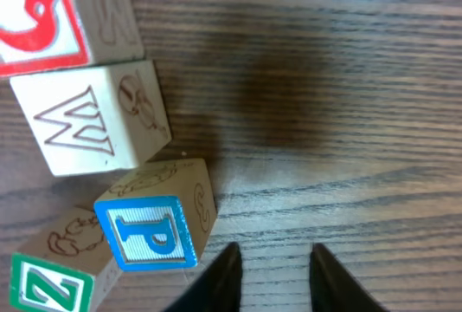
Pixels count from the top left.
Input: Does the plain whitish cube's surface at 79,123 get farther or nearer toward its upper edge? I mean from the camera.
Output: Nearer
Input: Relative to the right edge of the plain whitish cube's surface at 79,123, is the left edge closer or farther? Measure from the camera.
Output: Farther
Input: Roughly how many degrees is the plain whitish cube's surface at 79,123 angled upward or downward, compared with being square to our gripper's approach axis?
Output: 3 degrees up
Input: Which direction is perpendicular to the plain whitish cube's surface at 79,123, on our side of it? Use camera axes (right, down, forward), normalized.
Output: x=-0.17, y=0.38, z=-0.91
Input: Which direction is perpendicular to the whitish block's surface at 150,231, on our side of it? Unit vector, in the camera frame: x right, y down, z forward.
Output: x=-0.18, y=0.38, z=-0.91
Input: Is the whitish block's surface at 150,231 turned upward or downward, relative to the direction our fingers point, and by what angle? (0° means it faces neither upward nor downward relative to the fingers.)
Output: 2 degrees up
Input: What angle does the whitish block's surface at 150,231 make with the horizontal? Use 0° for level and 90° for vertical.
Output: 0 degrees
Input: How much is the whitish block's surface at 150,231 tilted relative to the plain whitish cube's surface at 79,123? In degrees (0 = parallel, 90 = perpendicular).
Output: 1 degree
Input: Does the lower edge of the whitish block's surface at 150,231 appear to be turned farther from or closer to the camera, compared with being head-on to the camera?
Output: Farther
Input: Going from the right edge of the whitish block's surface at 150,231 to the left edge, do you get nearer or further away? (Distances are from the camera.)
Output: Further away
